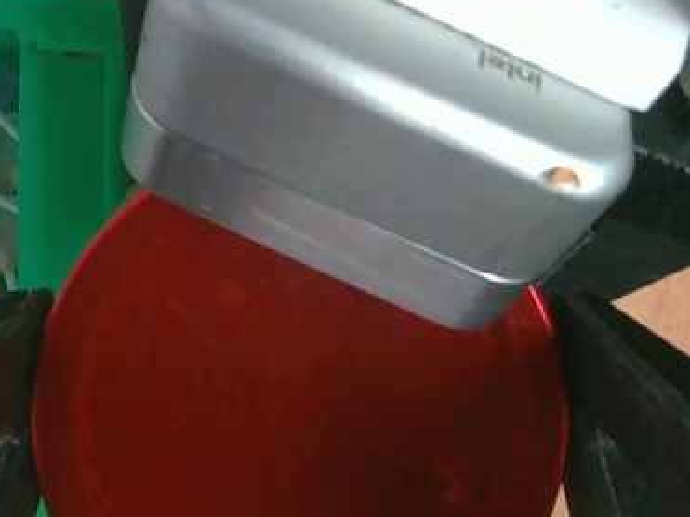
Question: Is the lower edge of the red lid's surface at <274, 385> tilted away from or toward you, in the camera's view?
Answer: away

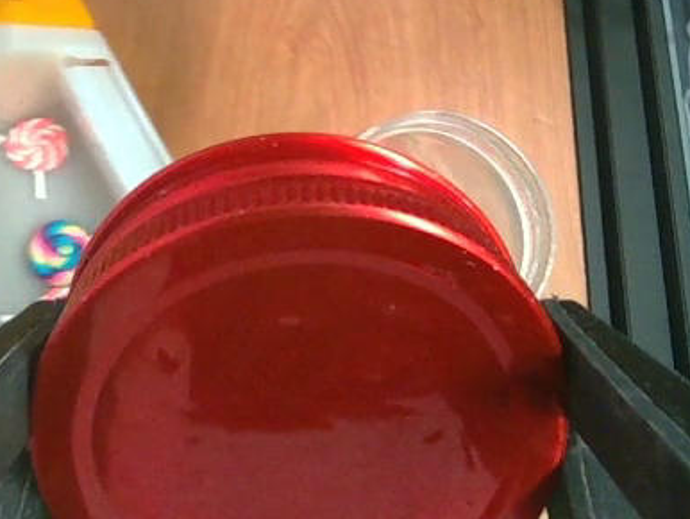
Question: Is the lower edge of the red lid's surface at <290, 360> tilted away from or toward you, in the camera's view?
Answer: away

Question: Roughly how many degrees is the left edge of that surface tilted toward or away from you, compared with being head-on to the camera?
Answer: toward by 3°

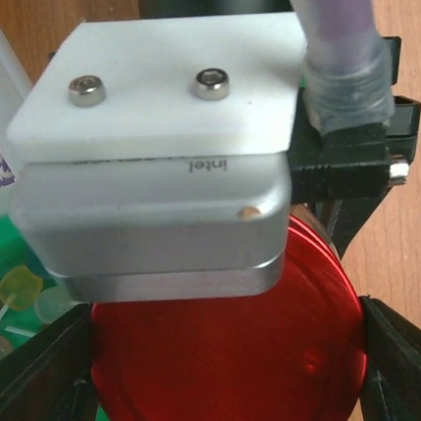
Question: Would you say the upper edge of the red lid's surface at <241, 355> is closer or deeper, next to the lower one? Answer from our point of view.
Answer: closer

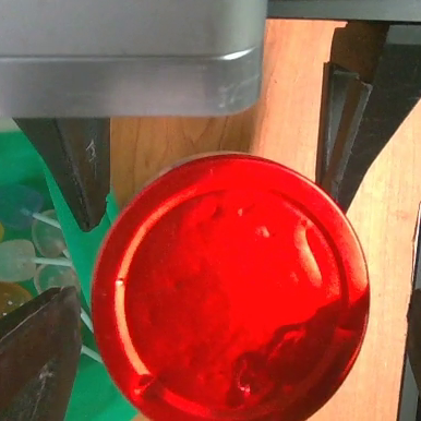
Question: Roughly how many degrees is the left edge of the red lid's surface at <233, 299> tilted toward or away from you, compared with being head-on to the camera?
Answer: toward by 6°

